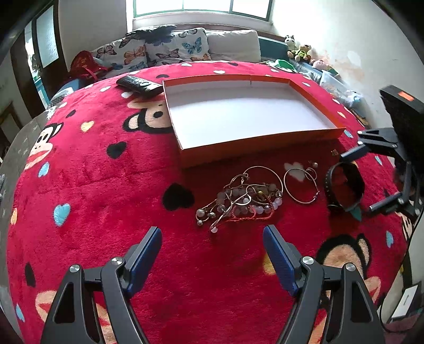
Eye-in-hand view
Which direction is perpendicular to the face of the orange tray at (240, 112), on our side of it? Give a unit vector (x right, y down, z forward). (0.07, -0.57, -0.82)
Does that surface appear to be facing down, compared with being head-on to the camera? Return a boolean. false
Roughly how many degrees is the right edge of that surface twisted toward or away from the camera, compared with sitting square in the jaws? away by 3 degrees
